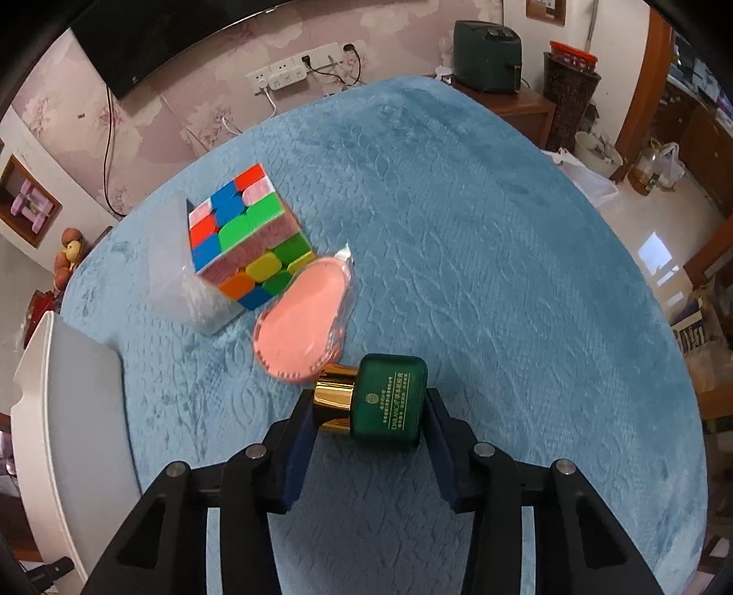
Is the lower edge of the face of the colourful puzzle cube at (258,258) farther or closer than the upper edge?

Farther.

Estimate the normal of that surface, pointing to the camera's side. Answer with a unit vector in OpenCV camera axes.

(0.48, 0.75, -0.46)

